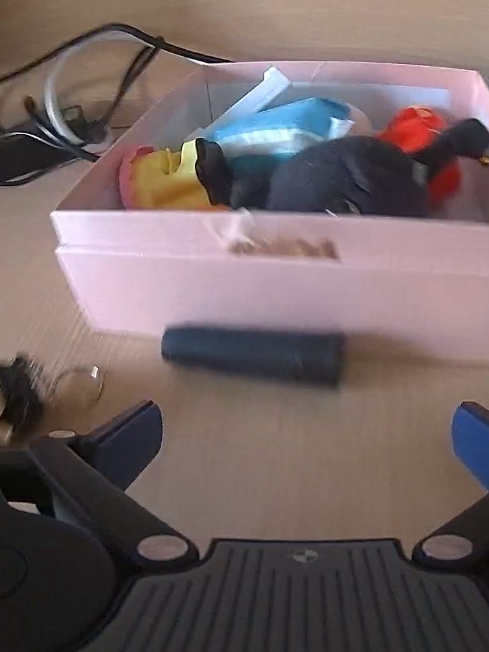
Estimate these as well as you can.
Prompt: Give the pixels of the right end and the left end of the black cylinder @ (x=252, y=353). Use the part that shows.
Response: (x=343, y=361) and (x=161, y=343)

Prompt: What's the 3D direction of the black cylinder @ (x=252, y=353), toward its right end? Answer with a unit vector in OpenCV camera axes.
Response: [0.93, 0.08, -0.35]

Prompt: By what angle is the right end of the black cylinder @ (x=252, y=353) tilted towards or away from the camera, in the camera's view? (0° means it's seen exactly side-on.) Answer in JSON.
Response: {"direction": "towards", "degrees": 20}

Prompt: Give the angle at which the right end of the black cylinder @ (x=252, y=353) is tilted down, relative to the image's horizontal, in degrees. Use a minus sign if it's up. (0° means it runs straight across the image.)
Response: 6

